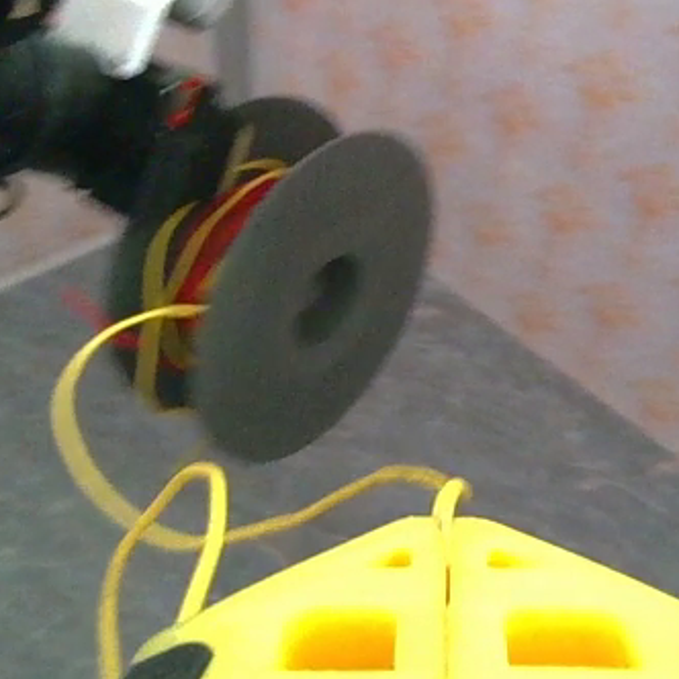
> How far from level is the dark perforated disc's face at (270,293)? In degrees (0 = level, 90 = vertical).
83 deg
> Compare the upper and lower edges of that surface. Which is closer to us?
The upper edge
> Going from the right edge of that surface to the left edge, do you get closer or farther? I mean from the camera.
Closer
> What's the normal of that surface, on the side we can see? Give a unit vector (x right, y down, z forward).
(0.74, 0.42, -0.52)
